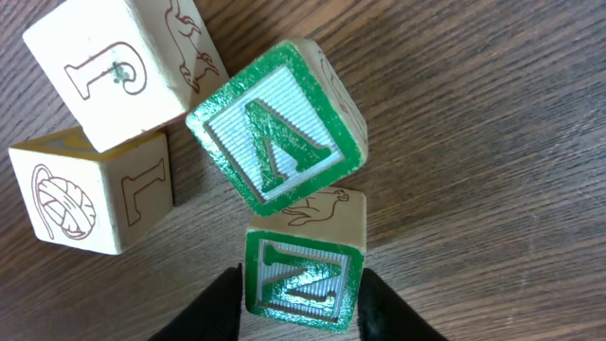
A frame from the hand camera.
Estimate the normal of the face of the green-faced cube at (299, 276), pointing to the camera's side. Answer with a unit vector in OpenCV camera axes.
[-0.16, 0.32, -0.93]
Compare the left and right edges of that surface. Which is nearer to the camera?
right
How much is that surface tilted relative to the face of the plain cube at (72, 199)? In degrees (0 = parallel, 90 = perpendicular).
4 deg
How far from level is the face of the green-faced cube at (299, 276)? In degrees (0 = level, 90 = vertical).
4 deg
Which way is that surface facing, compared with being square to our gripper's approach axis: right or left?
left
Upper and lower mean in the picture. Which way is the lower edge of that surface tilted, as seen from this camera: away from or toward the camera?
away
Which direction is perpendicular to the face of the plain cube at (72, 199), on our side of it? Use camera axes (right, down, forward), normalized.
[-0.18, 0.38, -0.91]
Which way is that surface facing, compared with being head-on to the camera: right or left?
left
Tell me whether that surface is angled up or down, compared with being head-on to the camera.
down
